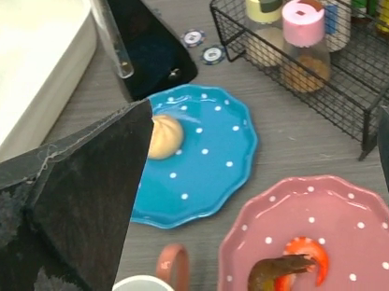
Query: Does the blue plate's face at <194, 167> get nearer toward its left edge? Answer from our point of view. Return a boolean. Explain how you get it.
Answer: Normal (right, down, forward): [-0.28, -0.50, -0.82]
Result: False
